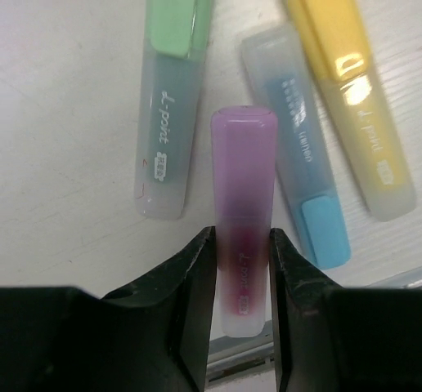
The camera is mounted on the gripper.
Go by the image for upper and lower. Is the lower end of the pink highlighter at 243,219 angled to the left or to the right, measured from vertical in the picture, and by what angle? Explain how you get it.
Ends: lower 242,337; upper 243,106
Result: 0 degrees
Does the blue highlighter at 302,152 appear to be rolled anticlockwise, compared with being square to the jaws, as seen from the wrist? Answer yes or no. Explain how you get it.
Ends: upper 269,29; lower 331,267
Axis, lower to upper (right, down, forward): [-0.34, -0.89, -0.30]
Fingers: [0.09, -0.77, 0.63]
Result: Yes
